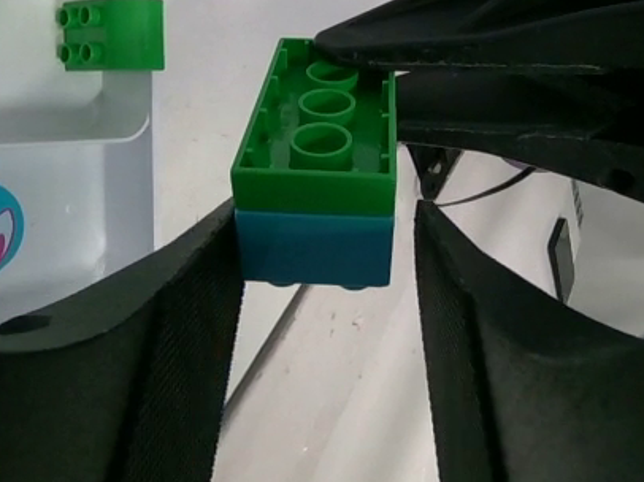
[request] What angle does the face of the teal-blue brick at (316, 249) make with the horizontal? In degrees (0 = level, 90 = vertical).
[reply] 64°.
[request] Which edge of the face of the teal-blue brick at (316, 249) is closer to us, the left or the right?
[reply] Right.
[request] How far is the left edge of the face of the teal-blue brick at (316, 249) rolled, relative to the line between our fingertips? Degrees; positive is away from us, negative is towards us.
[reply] 3
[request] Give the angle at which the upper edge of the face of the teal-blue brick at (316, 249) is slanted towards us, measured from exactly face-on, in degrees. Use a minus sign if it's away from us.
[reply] 44
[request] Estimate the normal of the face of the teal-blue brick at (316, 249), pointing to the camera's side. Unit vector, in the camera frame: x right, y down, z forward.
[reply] x=-0.10, y=0.68, z=-0.73
